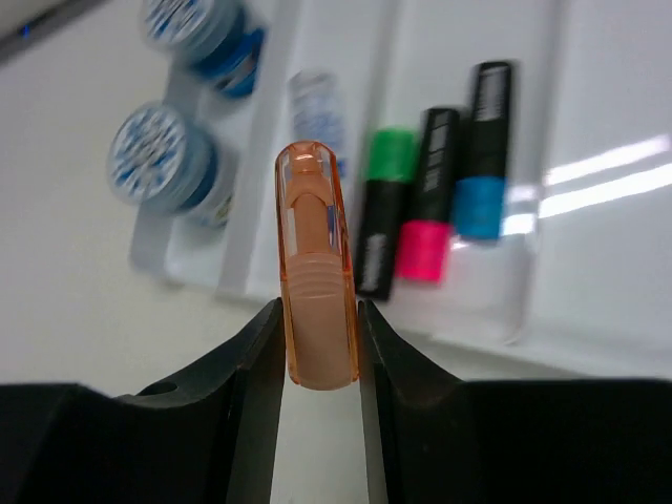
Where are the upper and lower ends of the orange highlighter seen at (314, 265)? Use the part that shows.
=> (305, 140) and (324, 390)
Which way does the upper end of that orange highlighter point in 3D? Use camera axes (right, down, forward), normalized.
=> x=-0.08, y=-0.99, z=0.09
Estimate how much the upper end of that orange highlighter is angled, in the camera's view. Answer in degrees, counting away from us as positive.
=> 4
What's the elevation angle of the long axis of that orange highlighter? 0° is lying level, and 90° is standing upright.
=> 5°
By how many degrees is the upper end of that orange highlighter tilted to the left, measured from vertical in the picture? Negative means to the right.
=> 4
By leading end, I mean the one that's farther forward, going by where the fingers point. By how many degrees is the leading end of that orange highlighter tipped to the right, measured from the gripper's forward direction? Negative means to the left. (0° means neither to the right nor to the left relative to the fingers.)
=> -5
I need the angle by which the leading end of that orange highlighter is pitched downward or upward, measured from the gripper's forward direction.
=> up by 35°
